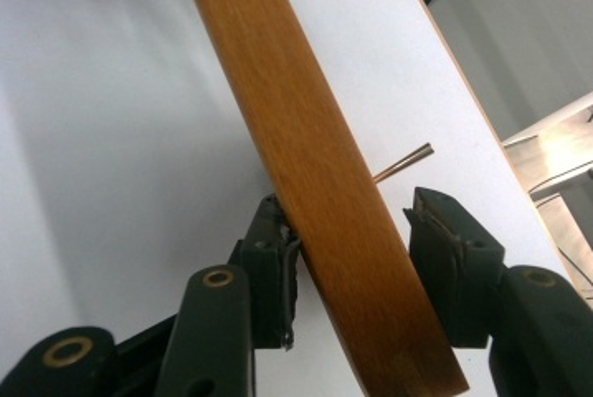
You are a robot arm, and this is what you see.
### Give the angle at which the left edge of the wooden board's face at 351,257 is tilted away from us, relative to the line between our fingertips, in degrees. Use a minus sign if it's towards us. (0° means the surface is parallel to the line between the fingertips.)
-2

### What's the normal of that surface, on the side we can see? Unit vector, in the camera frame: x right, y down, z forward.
x=-0.04, y=-0.22, z=-0.98

